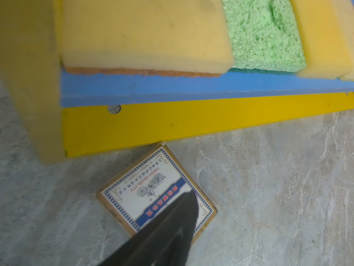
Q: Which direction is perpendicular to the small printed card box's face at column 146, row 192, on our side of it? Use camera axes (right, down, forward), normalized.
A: [0.30, -0.24, -0.92]
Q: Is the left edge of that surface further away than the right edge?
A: No.
